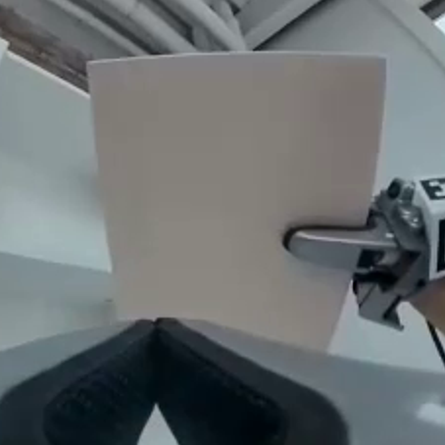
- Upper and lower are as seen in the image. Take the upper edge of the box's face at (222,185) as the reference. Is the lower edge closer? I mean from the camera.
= No.
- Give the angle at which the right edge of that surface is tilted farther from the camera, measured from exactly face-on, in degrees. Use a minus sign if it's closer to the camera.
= 4
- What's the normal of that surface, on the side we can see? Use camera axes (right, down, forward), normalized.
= [0.07, 0.42, -0.90]
